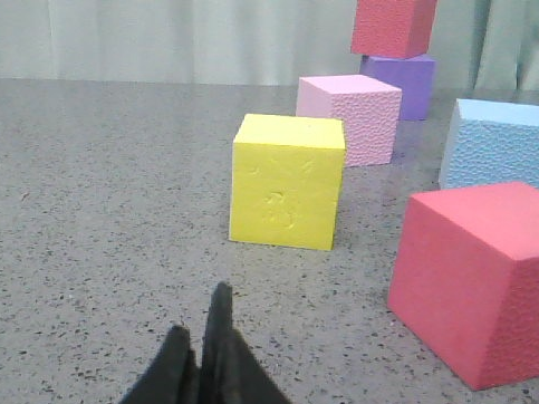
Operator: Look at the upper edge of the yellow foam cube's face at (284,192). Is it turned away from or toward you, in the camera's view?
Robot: Toward me.
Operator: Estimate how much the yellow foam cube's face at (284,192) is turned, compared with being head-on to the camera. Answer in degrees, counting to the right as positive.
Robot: -4
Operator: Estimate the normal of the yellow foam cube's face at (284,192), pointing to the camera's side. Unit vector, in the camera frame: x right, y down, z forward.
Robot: x=-0.08, y=0.39, z=-0.92
